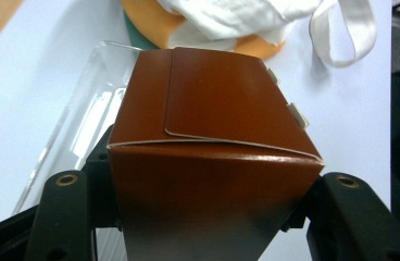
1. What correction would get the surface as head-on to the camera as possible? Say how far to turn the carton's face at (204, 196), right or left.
turn it left by 8°
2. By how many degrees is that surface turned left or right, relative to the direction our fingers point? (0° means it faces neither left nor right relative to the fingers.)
left by 1°
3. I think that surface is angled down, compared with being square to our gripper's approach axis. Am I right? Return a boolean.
true
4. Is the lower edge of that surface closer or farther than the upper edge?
farther
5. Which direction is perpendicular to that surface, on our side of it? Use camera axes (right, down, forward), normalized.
x=0.08, y=0.62, z=-0.78
